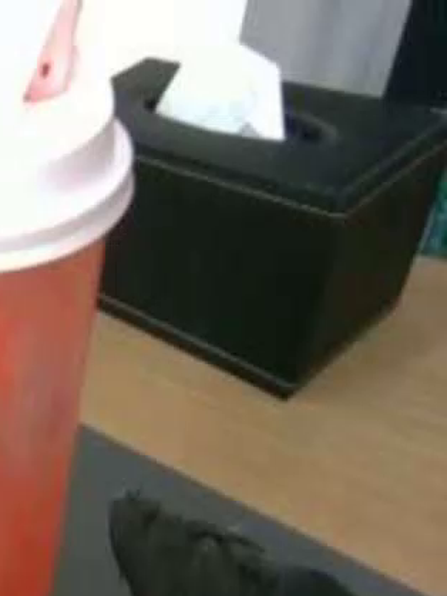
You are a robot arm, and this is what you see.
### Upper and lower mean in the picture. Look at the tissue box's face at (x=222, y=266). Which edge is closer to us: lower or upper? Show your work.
Normal (right, down, forward): x=-0.46, y=0.34, z=-0.82
Result: upper

